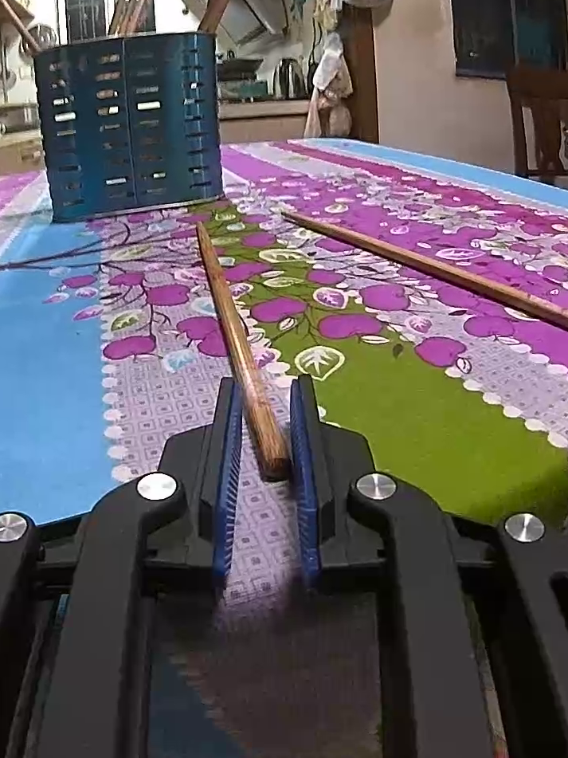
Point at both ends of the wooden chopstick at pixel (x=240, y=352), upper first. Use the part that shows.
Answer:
(x=199, y=222) and (x=284, y=481)
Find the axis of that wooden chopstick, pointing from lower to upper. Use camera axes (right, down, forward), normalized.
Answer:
[-0.24, -0.54, 0.81]
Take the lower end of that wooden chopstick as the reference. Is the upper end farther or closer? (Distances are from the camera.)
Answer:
Farther
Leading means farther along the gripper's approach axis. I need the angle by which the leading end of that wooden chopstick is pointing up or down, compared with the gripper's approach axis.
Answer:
5° up
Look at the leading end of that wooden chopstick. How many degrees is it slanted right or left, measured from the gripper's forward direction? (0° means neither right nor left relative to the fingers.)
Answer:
11° left
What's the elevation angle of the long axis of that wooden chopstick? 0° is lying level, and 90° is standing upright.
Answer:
1°
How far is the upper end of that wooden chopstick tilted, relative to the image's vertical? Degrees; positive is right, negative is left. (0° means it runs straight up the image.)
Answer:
-18
